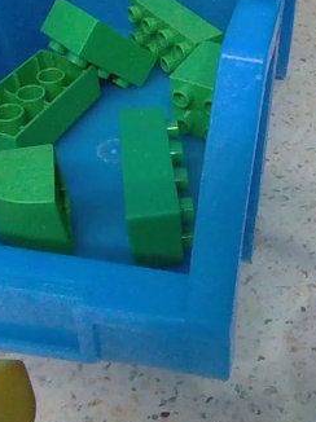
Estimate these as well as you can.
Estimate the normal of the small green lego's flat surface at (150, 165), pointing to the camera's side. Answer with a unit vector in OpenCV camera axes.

x=-0.09, y=-0.66, z=-0.75

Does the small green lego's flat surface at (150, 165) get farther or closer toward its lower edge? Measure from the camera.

closer

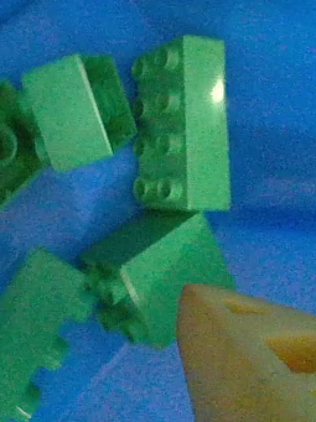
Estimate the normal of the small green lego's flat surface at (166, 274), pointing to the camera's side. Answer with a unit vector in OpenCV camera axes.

x=0.56, y=0.03, z=-0.83

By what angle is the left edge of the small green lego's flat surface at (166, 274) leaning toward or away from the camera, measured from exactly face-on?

toward by 35°

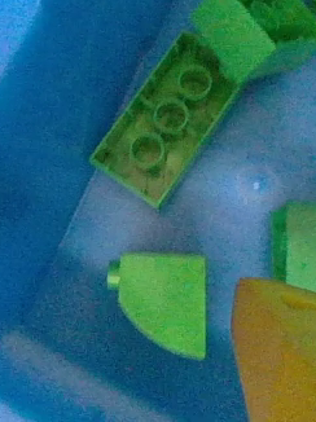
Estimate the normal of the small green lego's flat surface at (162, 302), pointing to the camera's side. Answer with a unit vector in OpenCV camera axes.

x=-0.04, y=-0.09, z=-1.00

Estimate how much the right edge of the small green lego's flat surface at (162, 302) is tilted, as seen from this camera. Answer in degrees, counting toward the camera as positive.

2

